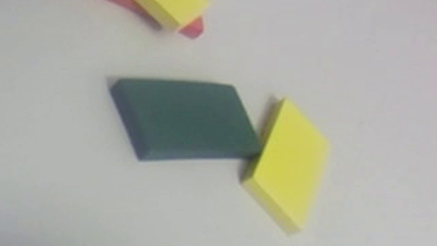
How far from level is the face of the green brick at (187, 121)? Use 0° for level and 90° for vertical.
1 deg
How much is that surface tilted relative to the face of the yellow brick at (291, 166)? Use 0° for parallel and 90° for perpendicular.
1 deg
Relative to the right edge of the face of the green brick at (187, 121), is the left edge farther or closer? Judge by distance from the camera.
Closer
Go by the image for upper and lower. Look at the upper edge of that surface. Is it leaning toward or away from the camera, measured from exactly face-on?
Away
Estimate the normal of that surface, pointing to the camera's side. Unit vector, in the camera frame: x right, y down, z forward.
[0.60, -0.46, -0.65]
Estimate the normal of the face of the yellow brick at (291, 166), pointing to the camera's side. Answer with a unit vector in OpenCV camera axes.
[0.60, -0.47, -0.65]
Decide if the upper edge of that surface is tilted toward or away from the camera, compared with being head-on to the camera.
Away
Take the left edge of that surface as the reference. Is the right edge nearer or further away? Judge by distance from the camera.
Further away
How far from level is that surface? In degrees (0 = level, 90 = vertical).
1 deg
